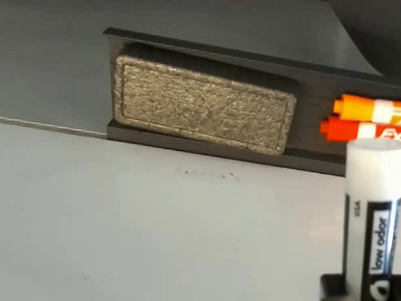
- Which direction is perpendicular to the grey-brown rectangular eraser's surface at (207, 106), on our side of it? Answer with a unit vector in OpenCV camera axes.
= [-0.17, 0.45, -0.87]
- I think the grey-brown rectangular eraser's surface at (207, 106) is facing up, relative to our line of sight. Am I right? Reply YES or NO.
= NO
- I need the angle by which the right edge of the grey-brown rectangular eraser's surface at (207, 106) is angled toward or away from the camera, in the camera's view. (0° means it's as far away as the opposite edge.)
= Toward the camera by 10°
